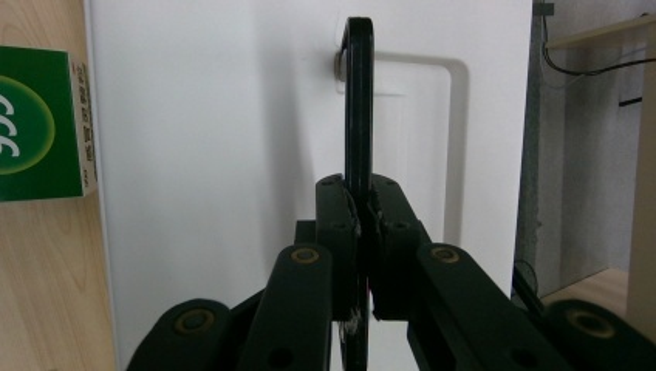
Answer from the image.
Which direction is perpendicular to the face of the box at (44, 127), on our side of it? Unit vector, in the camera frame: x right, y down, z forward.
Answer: x=0.42, y=0.13, z=-0.90
